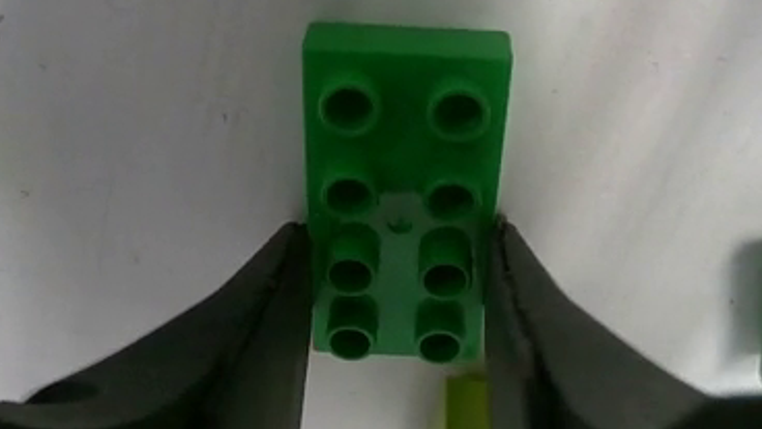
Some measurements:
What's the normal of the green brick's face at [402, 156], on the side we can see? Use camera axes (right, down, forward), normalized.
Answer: (-0.08, 0.60, -0.80)
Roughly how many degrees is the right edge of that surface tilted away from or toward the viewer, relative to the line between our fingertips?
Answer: 1° toward the viewer
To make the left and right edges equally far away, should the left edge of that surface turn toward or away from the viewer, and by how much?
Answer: turn it 4° toward the viewer
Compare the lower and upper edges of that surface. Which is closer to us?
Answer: the upper edge
